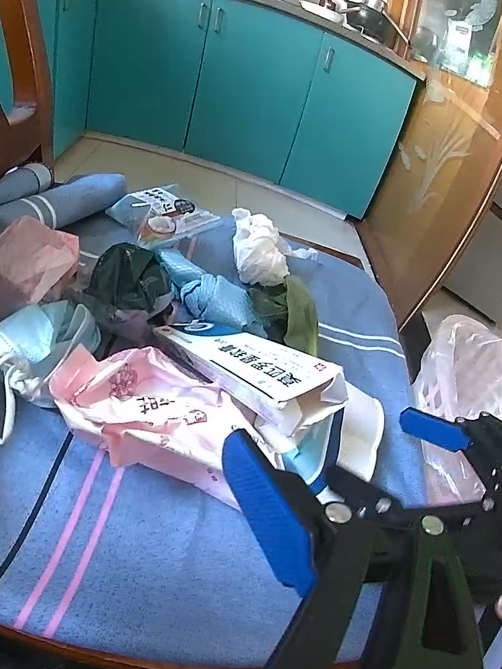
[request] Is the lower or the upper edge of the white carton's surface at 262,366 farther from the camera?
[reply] Upper.
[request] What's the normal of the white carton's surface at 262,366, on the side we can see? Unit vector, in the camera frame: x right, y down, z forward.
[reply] (-0.02, -0.91, -0.42)
